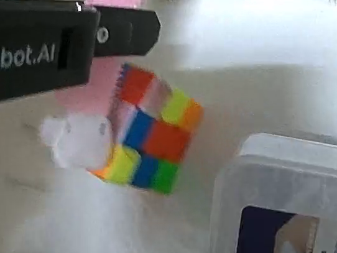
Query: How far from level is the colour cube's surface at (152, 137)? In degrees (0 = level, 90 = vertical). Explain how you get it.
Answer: Normal (right, down, forward): x=0.72, y=0.31, z=-0.62
Up: x=-0.51, y=-0.31, z=-0.80
Result: 88°
